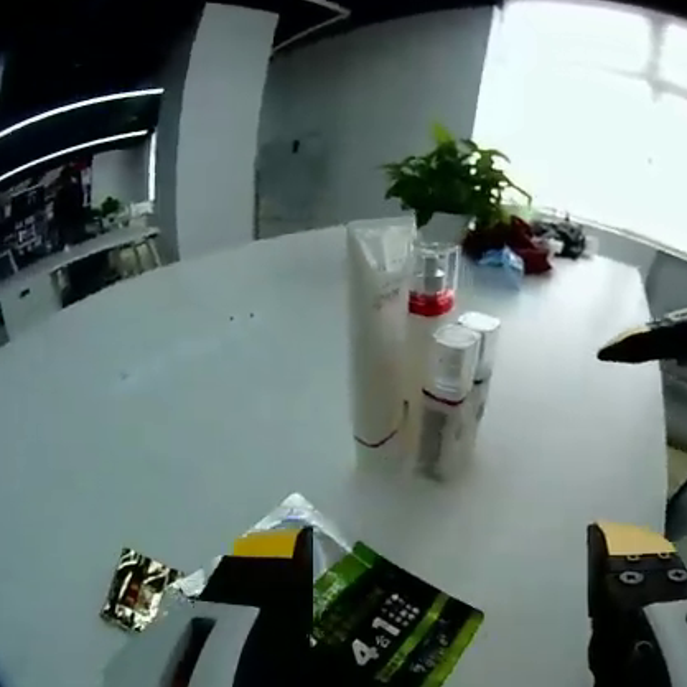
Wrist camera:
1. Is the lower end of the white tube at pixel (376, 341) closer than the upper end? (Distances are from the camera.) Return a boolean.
false
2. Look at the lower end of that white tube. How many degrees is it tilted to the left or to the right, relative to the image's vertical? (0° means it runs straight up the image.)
1° left
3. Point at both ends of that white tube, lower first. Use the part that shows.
(377, 467) and (382, 217)
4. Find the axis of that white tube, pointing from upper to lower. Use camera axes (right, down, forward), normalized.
[0.03, 0.89, 0.45]
